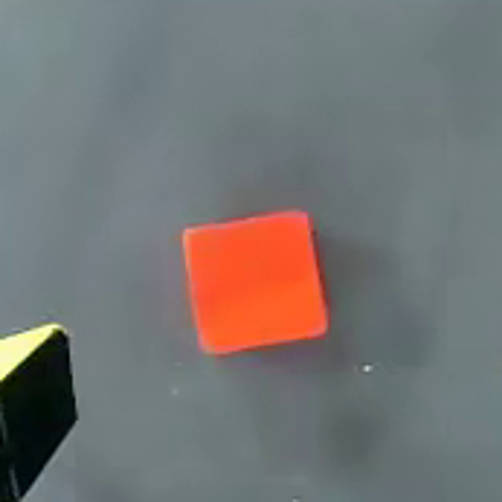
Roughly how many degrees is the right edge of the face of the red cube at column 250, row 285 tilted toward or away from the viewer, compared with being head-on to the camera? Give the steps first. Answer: Normal (right, down, forward): x=-0.02, y=-0.07, z=-1.00
Result: 1° toward
